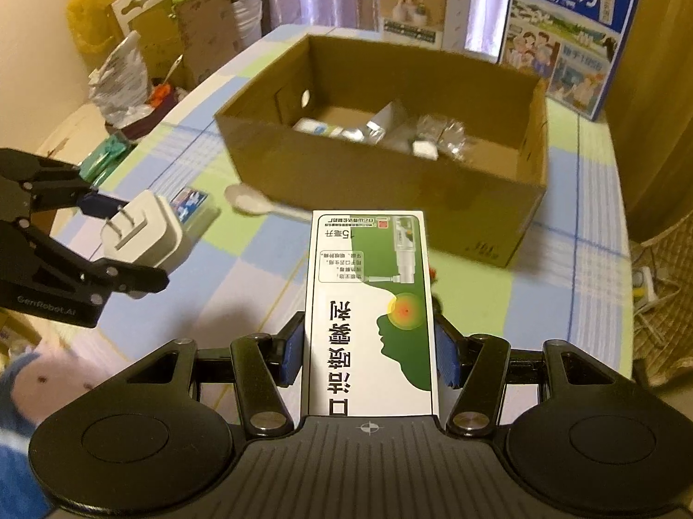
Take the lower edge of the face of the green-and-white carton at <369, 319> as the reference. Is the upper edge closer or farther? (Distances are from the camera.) farther
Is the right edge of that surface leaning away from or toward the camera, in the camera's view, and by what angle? 0°
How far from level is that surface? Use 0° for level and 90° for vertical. 2°
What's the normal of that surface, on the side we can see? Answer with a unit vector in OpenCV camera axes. [-0.05, -0.49, -0.87]
